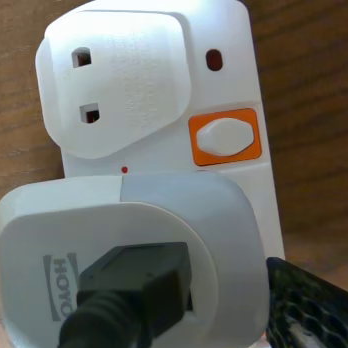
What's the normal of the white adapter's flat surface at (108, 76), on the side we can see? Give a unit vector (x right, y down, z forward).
(0.06, 0.05, -1.00)
